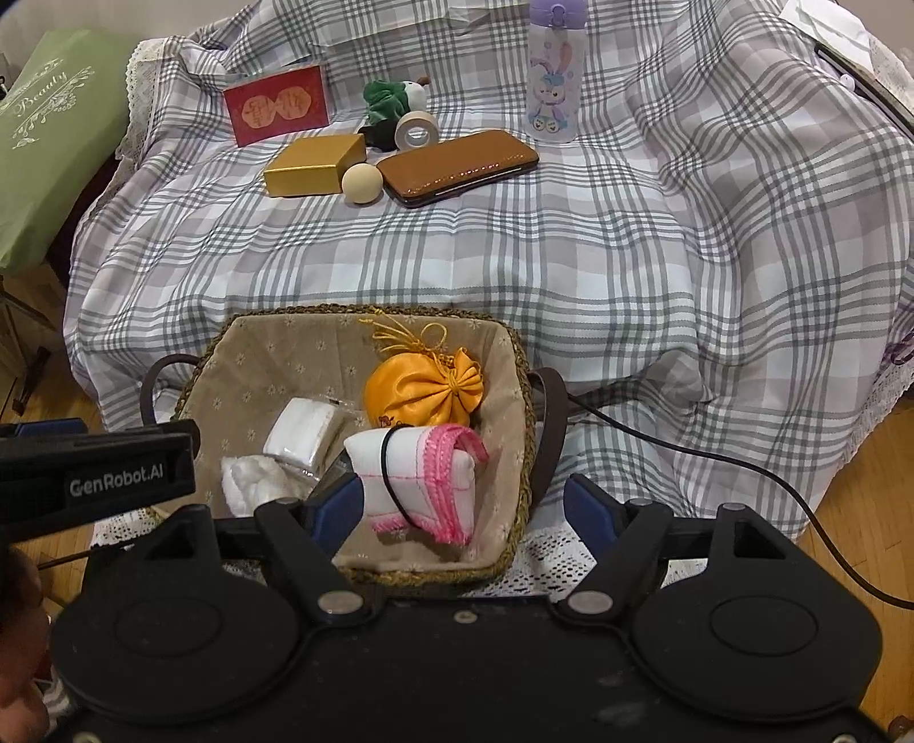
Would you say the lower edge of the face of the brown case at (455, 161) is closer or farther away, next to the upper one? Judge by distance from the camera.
Closer.

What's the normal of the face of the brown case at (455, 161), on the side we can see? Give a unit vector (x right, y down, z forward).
(-0.02, -0.51, -0.86)

